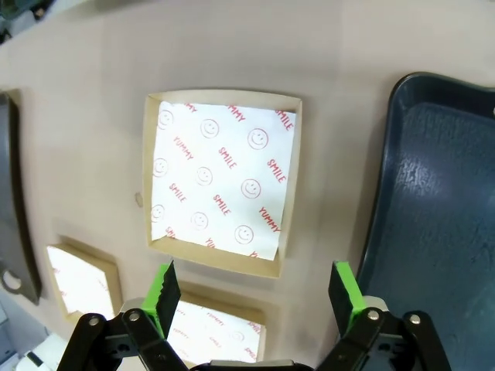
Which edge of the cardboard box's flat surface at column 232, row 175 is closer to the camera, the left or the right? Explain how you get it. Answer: Normal (right, down, forward): x=-0.26, y=0.21, z=-0.94
Result: right
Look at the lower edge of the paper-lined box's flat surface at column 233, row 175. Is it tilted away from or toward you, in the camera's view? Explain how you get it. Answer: Normal (right, down, forward): x=-0.26, y=0.21, z=-0.94
Result: away
